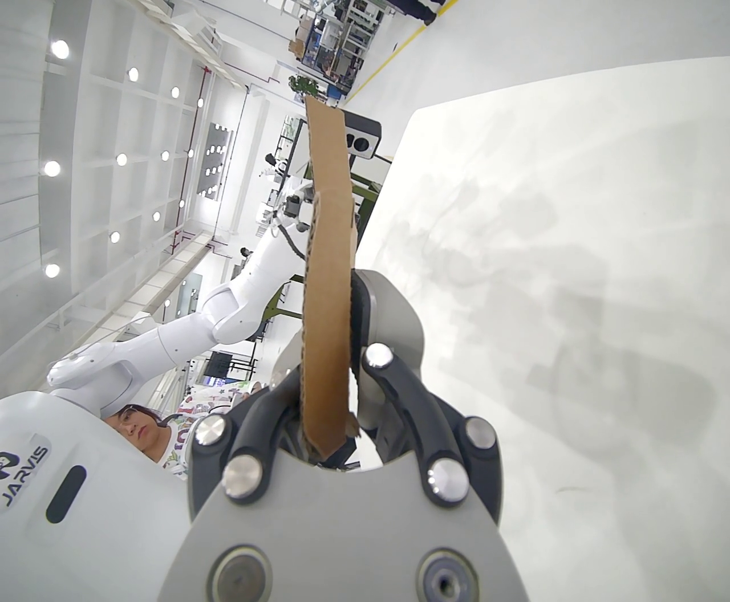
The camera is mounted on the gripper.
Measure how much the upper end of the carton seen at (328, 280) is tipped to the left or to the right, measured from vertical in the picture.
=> 2° to the right.
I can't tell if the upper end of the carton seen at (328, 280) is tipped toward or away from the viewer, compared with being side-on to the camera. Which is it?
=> Away from the viewer.
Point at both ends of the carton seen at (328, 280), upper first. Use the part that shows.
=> (335, 99) and (322, 457)
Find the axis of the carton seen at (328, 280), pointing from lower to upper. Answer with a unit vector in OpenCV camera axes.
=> (0.00, -0.98, 0.19)
